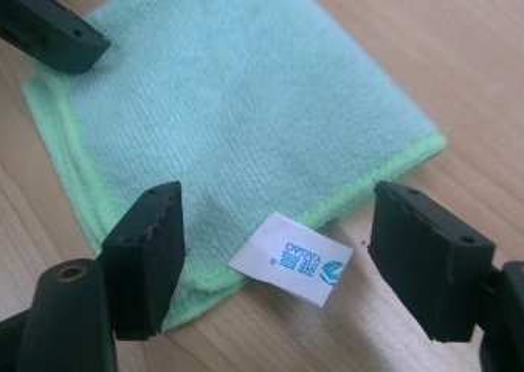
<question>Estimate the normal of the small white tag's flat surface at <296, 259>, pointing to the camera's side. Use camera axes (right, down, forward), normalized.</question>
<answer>x=-0.03, y=-0.39, z=-0.92</answer>
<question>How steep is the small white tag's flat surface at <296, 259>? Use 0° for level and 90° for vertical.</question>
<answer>2 degrees.</answer>
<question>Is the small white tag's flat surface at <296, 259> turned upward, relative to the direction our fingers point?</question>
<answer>Yes.</answer>
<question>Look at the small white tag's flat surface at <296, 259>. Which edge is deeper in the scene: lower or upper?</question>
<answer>Upper.</answer>
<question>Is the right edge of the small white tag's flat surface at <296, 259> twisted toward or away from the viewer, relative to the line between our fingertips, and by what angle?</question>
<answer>4 degrees toward.</answer>
